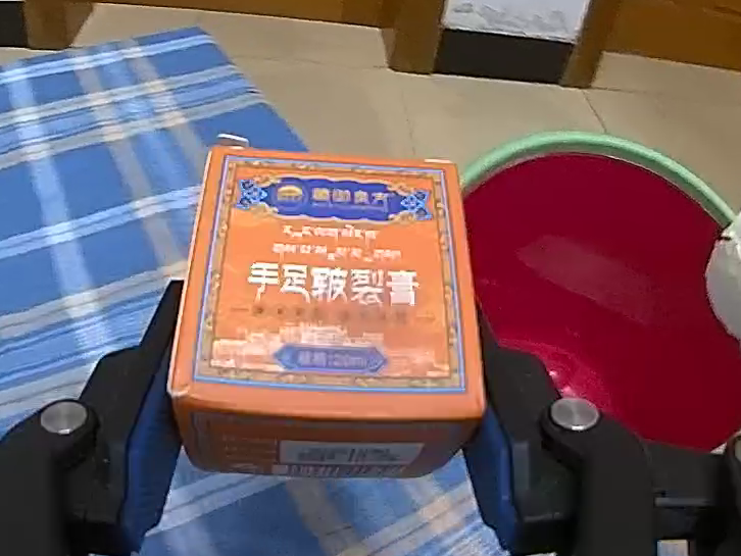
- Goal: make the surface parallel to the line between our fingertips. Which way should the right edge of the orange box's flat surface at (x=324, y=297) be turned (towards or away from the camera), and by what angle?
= turn it towards the camera by 3°
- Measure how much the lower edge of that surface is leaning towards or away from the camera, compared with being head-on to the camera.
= towards by 25°
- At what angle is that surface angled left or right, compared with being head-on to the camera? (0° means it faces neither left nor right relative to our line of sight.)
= right by 4°
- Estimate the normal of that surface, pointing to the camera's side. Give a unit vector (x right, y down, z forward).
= [0.13, -0.45, -0.88]
